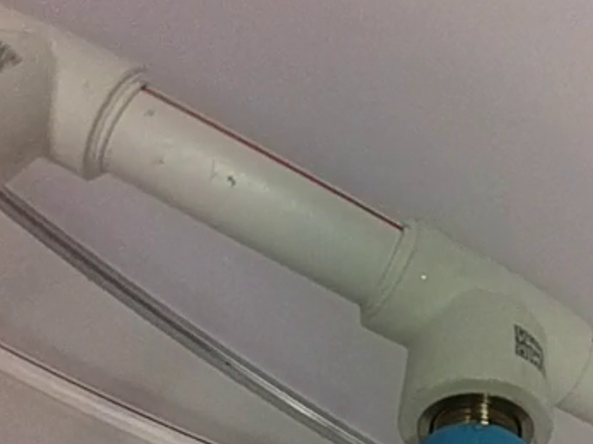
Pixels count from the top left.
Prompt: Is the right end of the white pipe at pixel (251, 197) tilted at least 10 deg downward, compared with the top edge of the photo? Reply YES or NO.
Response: YES

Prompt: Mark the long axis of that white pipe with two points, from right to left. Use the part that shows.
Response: (383, 276) and (119, 118)

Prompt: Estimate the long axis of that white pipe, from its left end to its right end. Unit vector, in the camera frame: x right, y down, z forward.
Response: (0.86, 0.52, 0.01)

